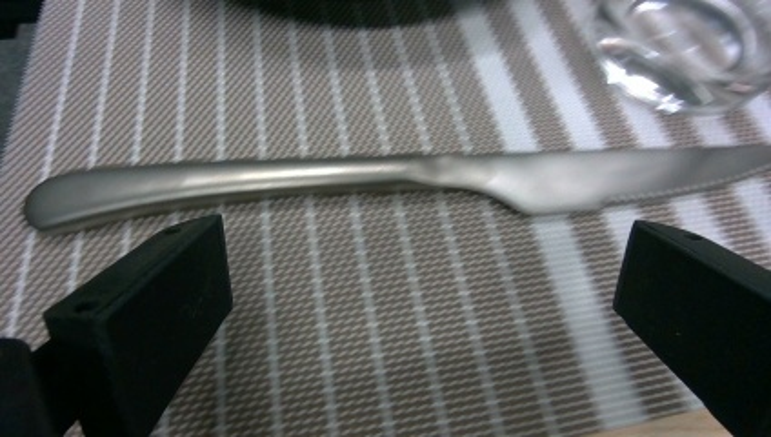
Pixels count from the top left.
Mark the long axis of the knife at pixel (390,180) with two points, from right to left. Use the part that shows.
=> (769,172) and (21,189)
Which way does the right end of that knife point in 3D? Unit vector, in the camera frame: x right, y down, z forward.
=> (1.00, -0.03, 0.07)
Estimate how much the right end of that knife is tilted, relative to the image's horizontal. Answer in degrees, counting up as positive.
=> 1
